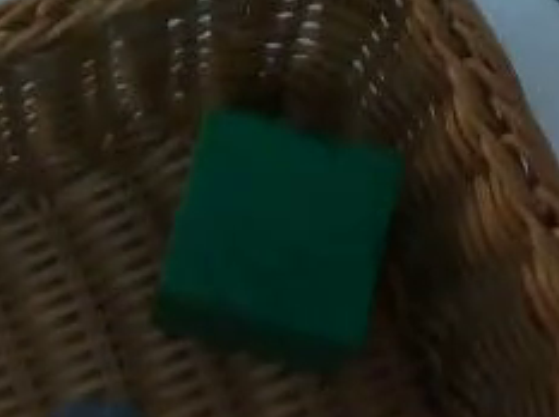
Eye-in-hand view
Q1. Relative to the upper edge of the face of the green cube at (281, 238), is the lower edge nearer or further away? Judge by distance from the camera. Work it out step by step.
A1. Normal (right, down, forward): [0.10, -0.27, -0.96]
Result: Nearer

